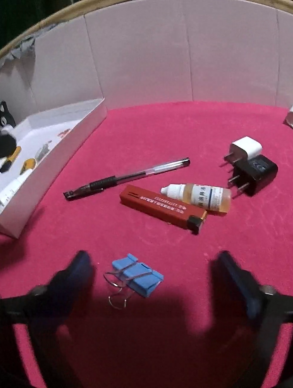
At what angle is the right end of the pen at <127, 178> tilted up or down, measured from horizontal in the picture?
up by 16 degrees
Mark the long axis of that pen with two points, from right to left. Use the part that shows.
<190, 161> and <64, 197>
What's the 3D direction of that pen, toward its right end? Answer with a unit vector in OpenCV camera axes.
(0.96, -0.28, 0.06)
